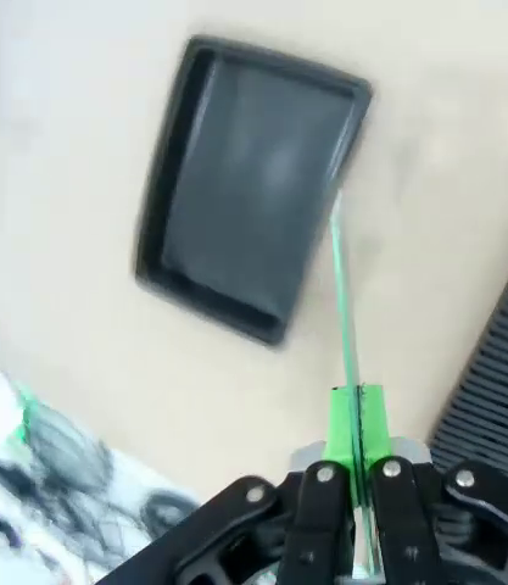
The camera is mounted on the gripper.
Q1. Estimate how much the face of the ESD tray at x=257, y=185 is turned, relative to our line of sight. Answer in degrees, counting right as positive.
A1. -24

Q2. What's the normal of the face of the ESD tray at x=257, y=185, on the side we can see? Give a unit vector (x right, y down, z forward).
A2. (-0.41, 0.30, -0.86)

